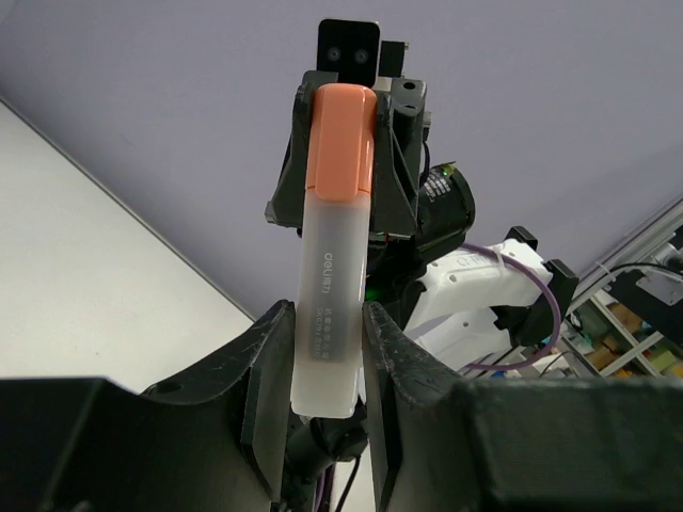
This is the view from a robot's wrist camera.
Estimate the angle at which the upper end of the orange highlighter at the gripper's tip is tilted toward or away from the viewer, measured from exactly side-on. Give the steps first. Ends: upper (343, 83); lower (322, 417)
Axis, lower to upper (right, down, forward): [0.06, -1.00, -0.01]
Result: 0°
